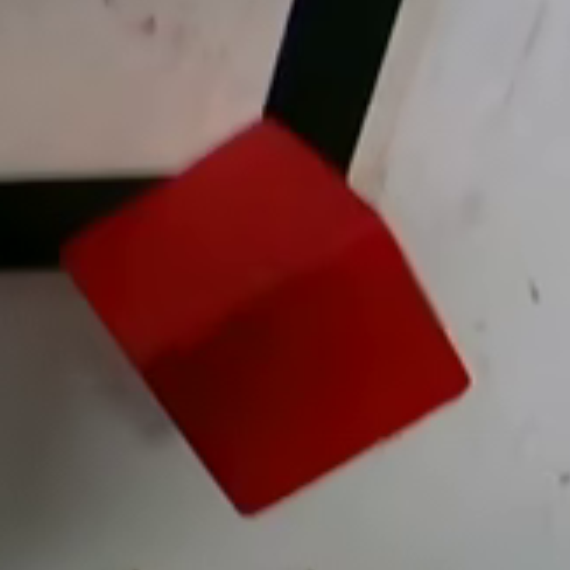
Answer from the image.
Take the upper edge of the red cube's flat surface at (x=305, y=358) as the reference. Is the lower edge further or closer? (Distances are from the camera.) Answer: further
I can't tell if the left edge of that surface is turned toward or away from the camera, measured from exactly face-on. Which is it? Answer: toward the camera
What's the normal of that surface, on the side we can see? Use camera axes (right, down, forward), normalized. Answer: x=0.37, y=0.30, z=-0.88
